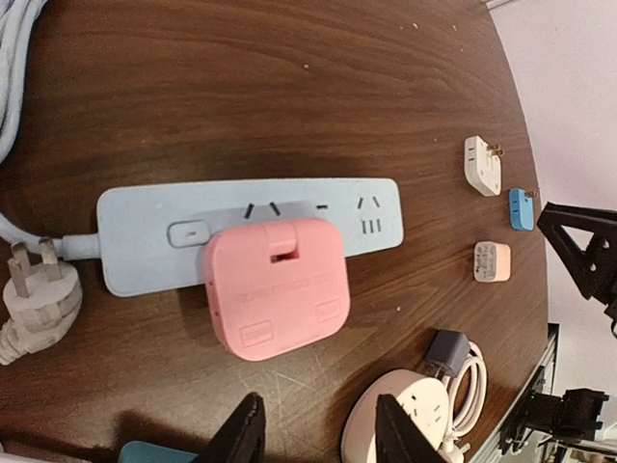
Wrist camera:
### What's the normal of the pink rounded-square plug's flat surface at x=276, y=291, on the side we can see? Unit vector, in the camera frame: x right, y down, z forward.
[0.56, -0.06, -0.82]

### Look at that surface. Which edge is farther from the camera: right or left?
right

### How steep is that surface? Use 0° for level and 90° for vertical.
0°

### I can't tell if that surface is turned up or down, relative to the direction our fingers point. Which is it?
up

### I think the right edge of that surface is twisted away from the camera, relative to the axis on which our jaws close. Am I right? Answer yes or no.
yes

